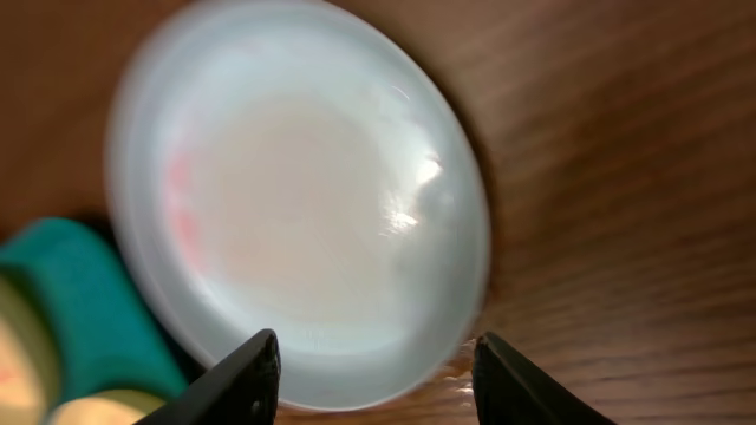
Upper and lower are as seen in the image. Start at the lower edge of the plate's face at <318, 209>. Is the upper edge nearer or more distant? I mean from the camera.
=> nearer
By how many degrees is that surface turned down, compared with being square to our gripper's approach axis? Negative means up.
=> -8
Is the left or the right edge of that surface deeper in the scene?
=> the left edge
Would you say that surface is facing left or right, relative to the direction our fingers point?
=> left
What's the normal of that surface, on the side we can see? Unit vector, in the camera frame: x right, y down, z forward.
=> (-0.29, 0.28, -0.91)
